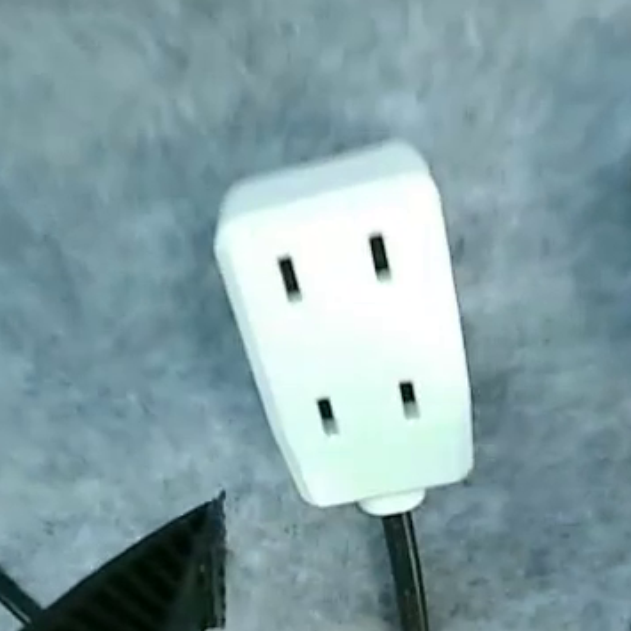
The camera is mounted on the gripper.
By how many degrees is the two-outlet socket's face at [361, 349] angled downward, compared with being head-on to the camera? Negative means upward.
27
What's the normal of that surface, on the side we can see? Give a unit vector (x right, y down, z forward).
x=0.02, y=0.42, z=-0.91
